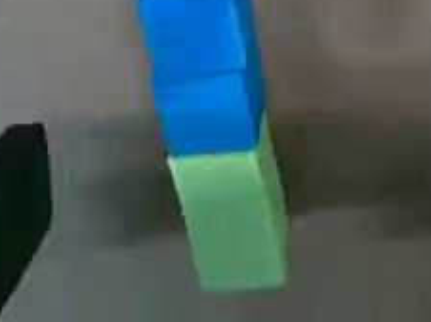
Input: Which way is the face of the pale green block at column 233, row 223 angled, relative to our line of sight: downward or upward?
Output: Down
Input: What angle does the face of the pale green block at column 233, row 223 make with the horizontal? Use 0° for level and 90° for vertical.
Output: 1°
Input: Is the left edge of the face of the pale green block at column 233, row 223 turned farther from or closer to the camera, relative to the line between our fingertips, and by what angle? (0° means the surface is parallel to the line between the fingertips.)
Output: Farther by 2°
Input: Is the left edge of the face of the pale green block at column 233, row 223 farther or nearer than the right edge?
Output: Farther
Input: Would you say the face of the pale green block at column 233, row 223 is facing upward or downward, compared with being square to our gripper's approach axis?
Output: Down
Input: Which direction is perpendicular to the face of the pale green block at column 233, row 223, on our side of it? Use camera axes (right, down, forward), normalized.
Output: [-0.14, 0.62, -0.77]
